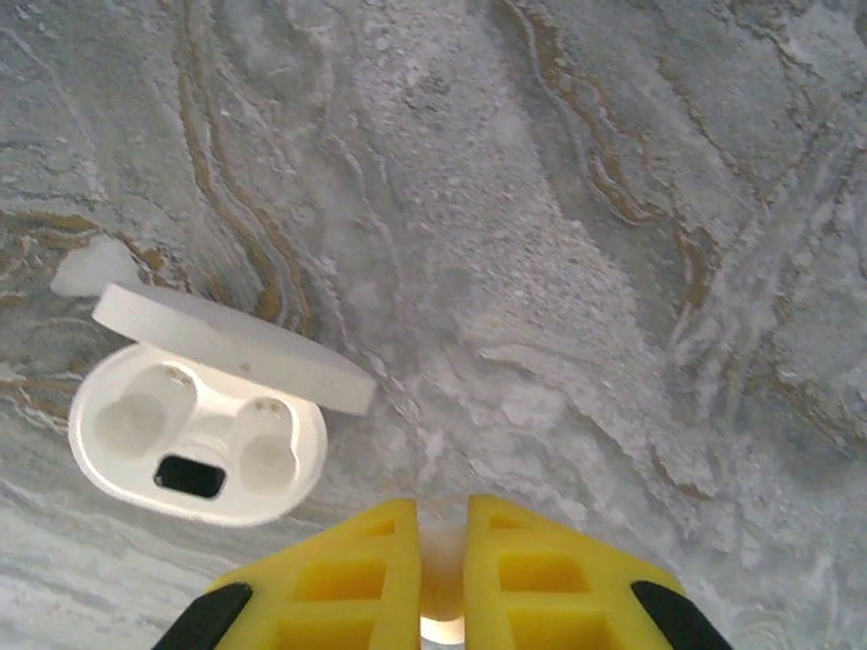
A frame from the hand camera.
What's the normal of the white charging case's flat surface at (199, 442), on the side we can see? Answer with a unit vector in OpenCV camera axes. (0.38, -0.04, -0.92)
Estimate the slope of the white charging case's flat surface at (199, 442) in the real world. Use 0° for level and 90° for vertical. 5°
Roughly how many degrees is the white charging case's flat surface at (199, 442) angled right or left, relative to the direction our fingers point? 25° right
